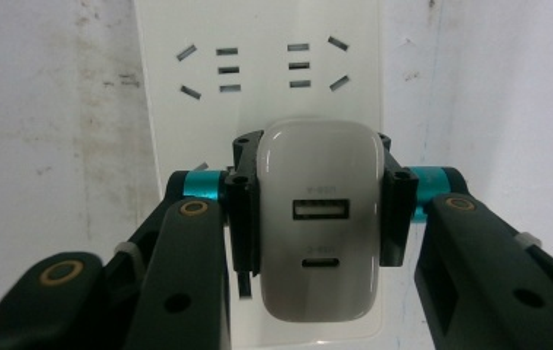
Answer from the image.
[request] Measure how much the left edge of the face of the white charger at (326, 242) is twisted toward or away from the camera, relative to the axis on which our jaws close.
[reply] 0 deg
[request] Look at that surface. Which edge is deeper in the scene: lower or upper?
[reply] Lower
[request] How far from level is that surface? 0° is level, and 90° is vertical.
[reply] 2 deg
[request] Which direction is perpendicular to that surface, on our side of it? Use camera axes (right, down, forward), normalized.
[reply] [-0.02, 0.16, -0.99]
